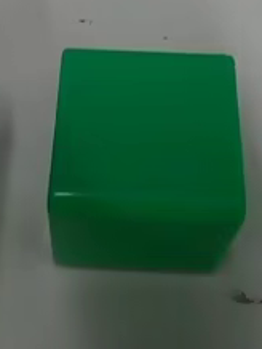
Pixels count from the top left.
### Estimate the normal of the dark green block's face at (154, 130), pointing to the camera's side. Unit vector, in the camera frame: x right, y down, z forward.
x=0.07, y=-0.40, z=-0.91

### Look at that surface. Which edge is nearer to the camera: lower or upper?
the lower edge

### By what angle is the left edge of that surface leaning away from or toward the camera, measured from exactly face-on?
toward the camera by 6°

